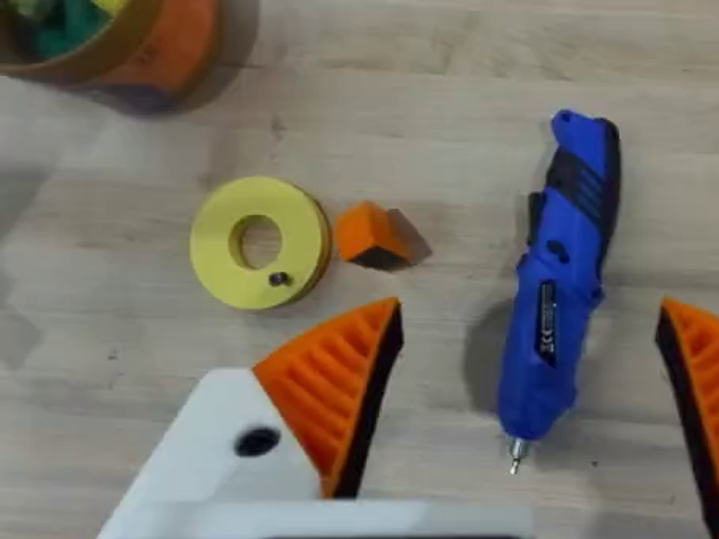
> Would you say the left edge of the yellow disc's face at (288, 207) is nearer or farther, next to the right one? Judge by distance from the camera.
farther
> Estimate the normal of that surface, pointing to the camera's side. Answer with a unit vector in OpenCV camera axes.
x=-0.30, y=-0.06, z=-0.95
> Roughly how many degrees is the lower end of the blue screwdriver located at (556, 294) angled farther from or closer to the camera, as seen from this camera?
closer by 4°
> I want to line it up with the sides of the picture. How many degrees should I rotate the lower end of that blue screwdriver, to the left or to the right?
turn it right by 13°
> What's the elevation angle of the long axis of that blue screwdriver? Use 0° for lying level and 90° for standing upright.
2°
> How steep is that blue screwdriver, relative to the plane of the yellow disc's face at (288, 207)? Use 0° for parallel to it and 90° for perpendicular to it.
3°
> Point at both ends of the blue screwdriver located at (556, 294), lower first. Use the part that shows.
(513, 473) and (599, 116)
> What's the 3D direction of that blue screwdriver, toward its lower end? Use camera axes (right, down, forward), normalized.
x=-0.25, y=0.97, z=-0.03
